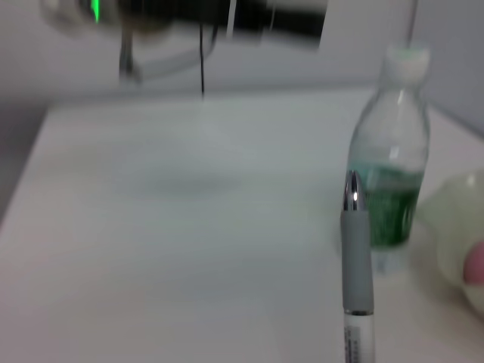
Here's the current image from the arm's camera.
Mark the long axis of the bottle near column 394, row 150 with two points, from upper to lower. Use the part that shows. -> column 401, row 47 and column 387, row 250
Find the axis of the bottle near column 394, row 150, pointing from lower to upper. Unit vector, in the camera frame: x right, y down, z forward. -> [-0.04, -0.94, -0.33]
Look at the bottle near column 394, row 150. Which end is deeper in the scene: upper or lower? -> the lower end
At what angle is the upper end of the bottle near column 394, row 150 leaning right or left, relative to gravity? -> left by 7 degrees
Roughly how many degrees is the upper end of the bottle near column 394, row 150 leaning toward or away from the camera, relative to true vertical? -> away from the camera by 10 degrees
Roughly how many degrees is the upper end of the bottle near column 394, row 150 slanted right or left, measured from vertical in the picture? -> right by 4 degrees
